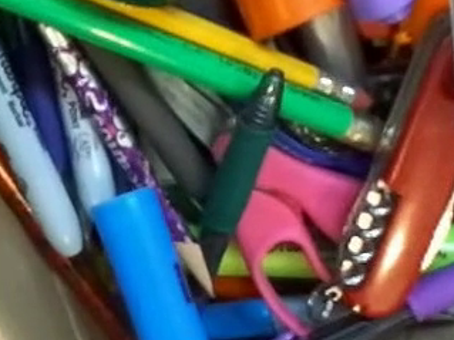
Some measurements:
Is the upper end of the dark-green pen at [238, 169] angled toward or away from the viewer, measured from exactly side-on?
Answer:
toward
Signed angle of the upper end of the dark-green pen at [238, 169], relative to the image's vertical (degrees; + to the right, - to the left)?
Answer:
20
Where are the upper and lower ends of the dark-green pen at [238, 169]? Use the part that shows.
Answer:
[275, 69] and [202, 269]
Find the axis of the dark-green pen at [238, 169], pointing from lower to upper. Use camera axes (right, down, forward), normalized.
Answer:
(0.27, -0.76, -0.60)
